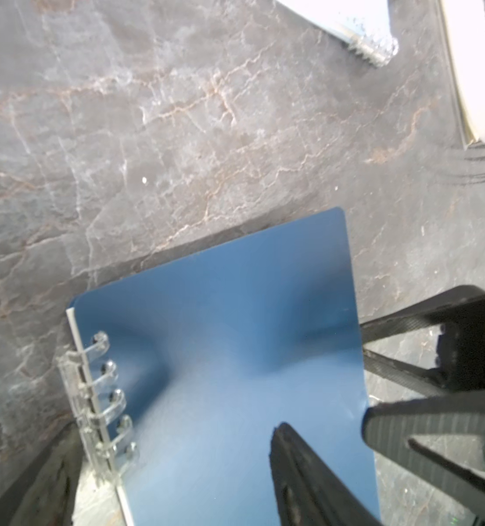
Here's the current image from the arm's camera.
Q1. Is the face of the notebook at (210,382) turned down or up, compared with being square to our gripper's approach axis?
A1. Up

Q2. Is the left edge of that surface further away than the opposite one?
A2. No

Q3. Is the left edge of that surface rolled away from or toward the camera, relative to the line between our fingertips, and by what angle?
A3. Toward the camera by 31°

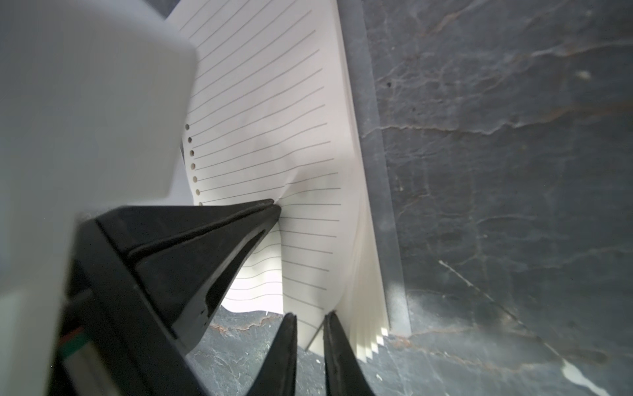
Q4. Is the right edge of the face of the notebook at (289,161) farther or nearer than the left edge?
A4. Nearer

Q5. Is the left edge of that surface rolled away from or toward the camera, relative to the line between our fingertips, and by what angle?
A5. Away from the camera by 30°

